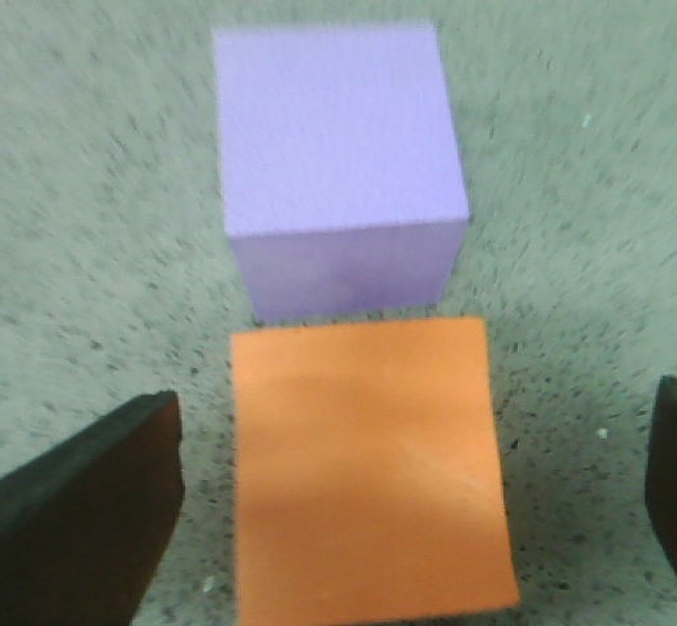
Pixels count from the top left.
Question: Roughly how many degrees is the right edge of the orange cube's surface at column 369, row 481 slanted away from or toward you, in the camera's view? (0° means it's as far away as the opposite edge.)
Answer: 0°

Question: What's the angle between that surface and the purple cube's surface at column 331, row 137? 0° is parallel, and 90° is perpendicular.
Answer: 3°

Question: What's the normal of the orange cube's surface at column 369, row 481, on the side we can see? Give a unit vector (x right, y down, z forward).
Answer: [-0.05, -0.35, -0.93]

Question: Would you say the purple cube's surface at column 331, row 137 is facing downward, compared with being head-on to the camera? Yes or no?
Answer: No

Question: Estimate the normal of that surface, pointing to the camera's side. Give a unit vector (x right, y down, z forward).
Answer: [-0.03, -0.30, -0.95]

